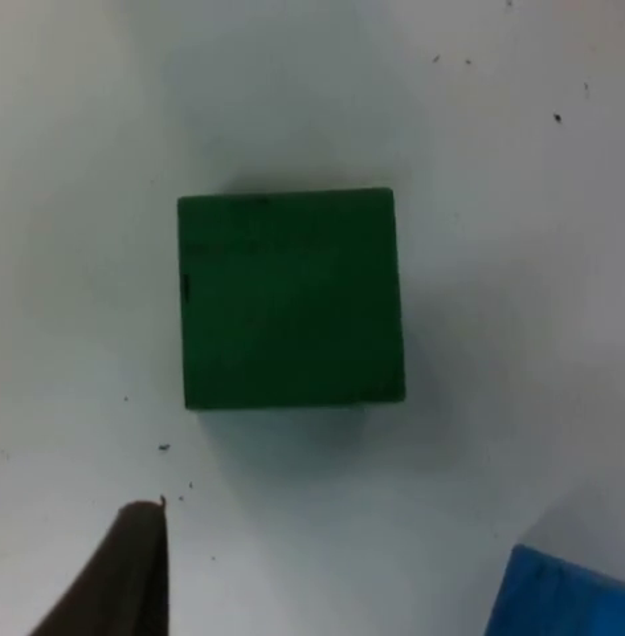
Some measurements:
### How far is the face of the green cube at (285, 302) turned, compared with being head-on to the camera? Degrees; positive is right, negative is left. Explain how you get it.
Normal (right, down, forward): (0.09, -0.13, -0.99)
Result: 3

